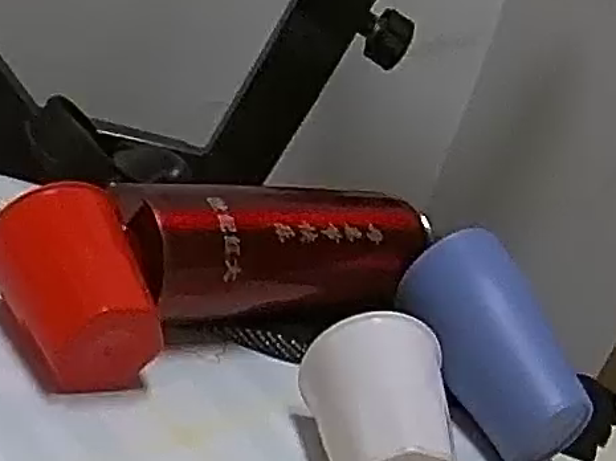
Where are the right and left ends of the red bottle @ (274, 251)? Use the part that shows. (430, 252) and (116, 254)
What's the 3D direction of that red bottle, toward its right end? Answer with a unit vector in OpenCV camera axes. x=0.72, y=0.00, z=0.69
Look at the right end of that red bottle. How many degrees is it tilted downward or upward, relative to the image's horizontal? 0 degrees
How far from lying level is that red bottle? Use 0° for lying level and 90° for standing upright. 1 degree
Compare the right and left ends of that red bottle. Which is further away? right
